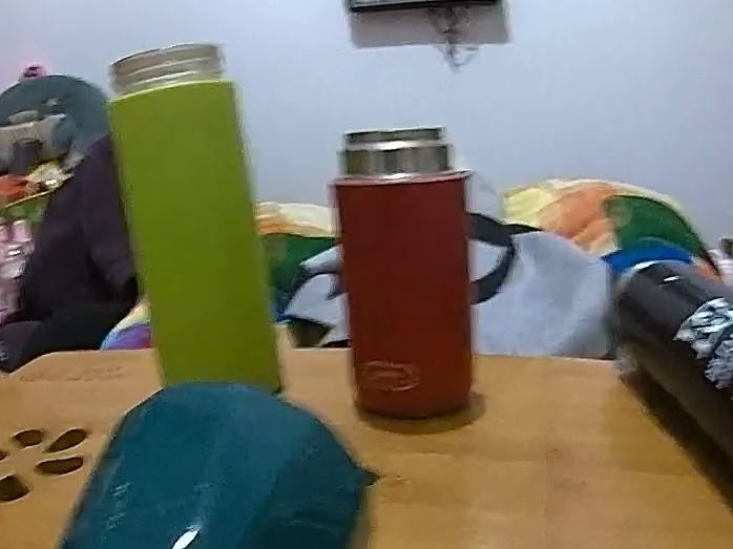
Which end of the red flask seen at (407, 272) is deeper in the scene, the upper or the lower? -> Lower.
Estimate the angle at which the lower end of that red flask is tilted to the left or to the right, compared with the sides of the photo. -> 4 deg right.
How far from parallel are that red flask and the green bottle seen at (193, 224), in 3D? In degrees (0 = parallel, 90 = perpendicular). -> 4 deg.
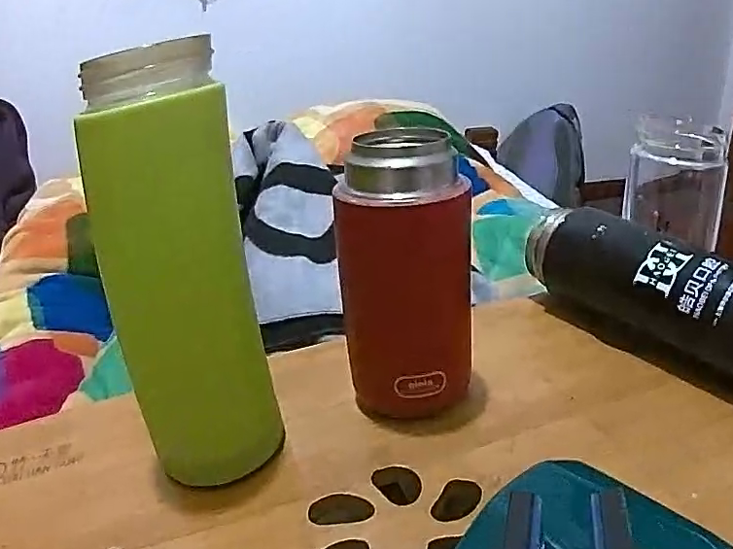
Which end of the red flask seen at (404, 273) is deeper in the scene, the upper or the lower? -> Lower.
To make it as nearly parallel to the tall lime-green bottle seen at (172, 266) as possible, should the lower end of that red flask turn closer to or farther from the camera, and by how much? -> Turn it 2 deg farther from the camera.
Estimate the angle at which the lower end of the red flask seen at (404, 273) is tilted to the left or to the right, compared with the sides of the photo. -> 5 deg right.
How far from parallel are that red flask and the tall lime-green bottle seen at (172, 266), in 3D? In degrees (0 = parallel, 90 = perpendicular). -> 3 deg.
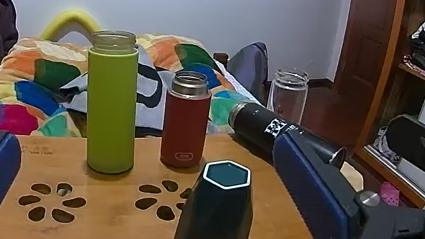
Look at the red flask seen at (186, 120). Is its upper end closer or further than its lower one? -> Closer.
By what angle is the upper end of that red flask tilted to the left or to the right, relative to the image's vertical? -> 6 deg right.
